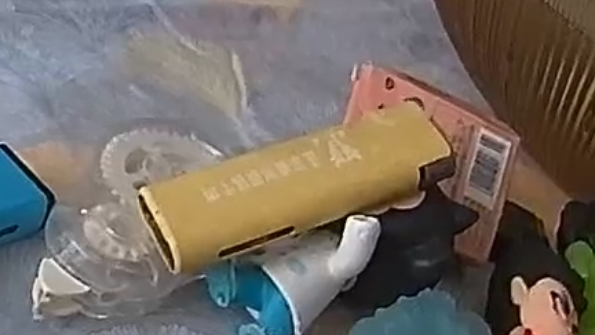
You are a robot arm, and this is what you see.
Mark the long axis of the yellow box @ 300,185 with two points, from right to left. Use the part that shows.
445,131 and 152,239
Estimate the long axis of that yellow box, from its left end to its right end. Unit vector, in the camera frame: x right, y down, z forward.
x=0.85, y=-0.30, z=0.42
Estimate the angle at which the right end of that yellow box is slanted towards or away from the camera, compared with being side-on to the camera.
away by 26 deg
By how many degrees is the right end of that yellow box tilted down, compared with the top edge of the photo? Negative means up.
-20
